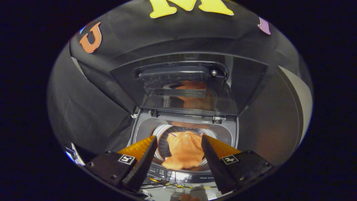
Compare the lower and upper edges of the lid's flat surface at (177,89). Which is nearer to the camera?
upper
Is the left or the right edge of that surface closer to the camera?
right
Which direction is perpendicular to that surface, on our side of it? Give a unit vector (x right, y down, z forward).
(-0.18, 0.79, -0.58)
